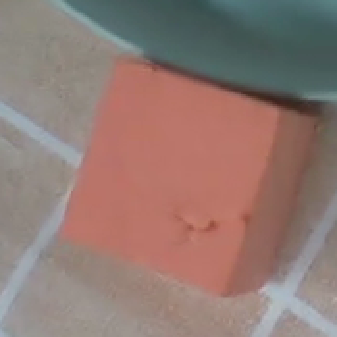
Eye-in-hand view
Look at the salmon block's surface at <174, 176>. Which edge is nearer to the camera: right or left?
Right.
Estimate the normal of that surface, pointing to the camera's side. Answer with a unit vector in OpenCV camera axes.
(-0.27, 0.02, -0.96)
